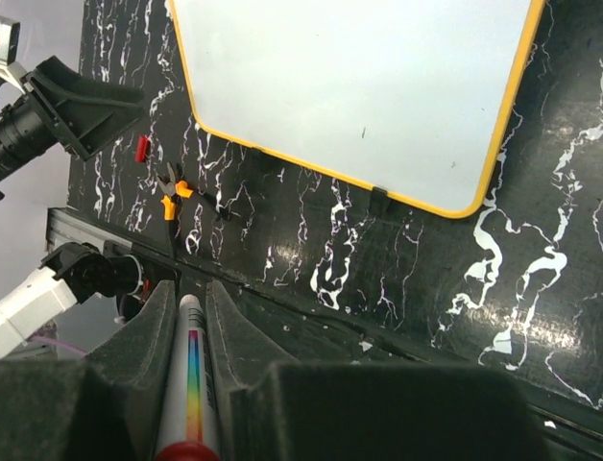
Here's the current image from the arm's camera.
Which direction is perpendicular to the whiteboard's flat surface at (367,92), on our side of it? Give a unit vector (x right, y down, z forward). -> [-0.62, 0.52, -0.59]
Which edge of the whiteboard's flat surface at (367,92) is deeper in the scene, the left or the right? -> Left.
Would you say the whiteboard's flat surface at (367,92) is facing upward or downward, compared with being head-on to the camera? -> Down.
